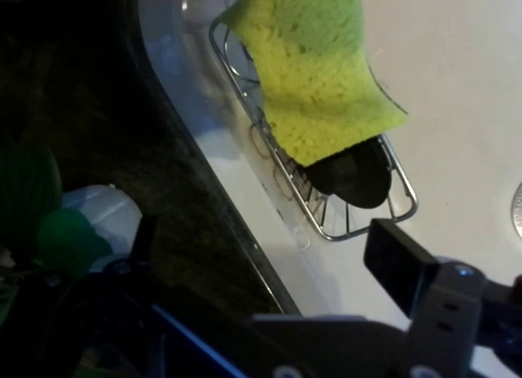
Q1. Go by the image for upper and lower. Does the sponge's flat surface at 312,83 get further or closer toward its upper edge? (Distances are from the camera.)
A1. Closer

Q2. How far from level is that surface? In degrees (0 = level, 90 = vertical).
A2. 5°

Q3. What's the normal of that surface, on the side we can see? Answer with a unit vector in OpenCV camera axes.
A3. (-0.21, 0.42, -0.88)

